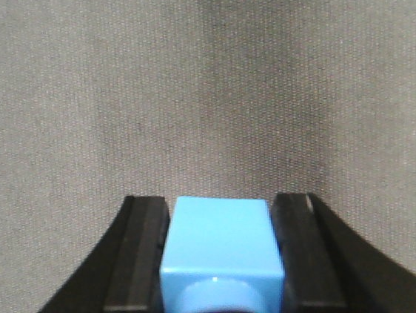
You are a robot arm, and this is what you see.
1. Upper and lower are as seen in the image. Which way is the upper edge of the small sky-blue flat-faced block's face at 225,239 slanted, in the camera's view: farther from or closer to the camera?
Farther from the camera.
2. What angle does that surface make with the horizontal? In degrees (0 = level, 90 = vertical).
77 degrees.
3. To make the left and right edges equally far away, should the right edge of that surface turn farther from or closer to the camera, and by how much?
Turn it closer to the camera by 6 degrees.
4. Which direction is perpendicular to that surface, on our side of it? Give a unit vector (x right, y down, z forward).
(0.04, -0.93, -0.37)
